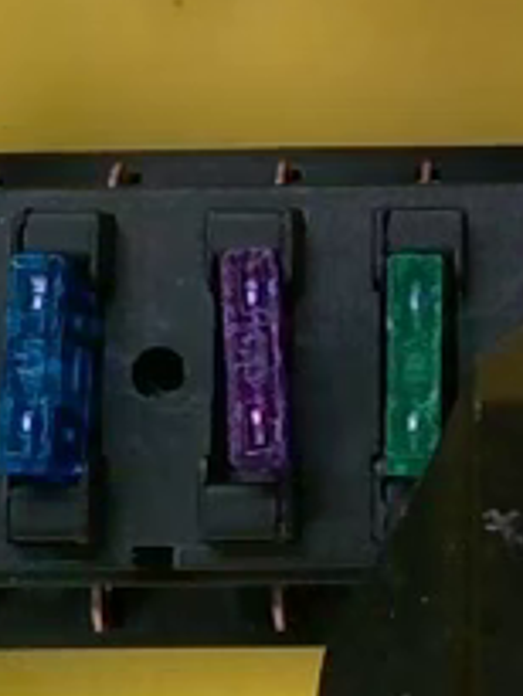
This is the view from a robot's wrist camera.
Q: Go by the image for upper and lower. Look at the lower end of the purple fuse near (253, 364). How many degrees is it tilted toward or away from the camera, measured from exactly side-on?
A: 7 degrees toward the camera.
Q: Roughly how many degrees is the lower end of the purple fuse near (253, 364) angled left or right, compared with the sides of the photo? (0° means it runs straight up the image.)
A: 2 degrees right.
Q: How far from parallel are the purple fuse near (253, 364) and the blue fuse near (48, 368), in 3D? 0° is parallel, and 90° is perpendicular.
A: 4 degrees.
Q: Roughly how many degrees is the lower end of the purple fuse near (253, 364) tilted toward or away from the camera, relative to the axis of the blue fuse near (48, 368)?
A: 3 degrees away from the camera.
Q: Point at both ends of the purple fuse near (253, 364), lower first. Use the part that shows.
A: (258, 481) and (249, 248)
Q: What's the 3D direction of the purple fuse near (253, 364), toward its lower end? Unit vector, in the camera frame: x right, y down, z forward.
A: [0.05, 0.99, -0.13]
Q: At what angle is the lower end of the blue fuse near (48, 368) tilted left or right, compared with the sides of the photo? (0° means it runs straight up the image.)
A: 2 degrees left.
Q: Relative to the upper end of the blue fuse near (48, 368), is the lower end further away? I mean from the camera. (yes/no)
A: No.
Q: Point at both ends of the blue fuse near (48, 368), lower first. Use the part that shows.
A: (43, 484) and (52, 253)
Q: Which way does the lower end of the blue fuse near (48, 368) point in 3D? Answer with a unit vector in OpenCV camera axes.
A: [0.01, 0.98, -0.19]
